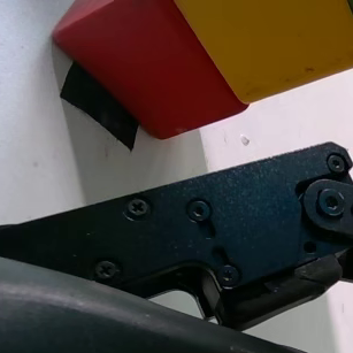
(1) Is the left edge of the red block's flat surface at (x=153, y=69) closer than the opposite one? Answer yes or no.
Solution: No
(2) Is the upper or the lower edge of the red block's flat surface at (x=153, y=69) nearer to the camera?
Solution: The upper edge
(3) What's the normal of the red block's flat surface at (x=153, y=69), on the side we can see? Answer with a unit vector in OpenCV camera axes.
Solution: (-0.32, 0.70, -0.64)
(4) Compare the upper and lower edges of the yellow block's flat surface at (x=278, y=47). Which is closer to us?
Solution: The upper edge
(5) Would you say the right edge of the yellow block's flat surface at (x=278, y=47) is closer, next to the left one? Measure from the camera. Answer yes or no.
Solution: Yes
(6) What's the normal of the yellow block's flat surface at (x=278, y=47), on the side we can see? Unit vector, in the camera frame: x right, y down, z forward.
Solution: (-0.35, 0.67, -0.65)
